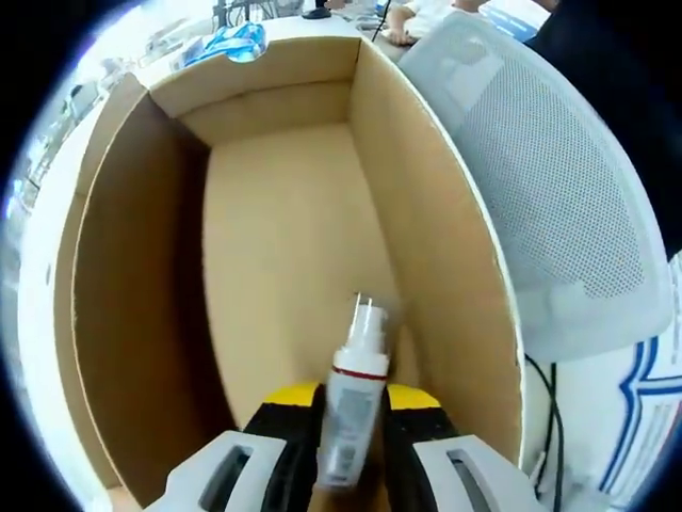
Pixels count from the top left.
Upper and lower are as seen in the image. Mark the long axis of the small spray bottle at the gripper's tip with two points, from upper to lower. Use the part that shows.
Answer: (375, 297) and (332, 491)
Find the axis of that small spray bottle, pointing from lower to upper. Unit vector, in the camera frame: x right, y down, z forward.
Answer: x=0.21, y=-0.91, z=0.37
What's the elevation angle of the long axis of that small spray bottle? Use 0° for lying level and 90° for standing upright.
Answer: 3°
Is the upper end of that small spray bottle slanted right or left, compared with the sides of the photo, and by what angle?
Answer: Right by 12°
